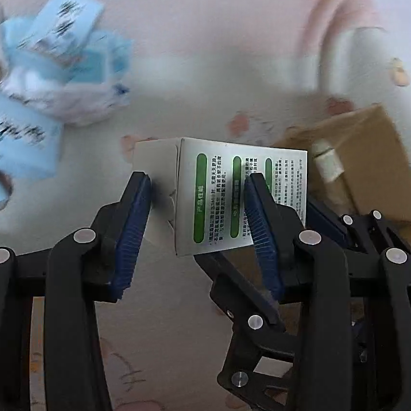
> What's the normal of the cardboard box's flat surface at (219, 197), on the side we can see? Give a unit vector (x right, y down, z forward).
[0.55, 0.14, -0.83]
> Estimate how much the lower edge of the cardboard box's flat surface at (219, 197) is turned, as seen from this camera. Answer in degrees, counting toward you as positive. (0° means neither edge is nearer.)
-8
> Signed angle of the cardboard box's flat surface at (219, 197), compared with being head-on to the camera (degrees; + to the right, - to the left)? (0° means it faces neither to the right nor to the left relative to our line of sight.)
36
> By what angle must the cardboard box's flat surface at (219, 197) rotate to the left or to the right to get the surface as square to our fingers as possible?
turn it left by 35°
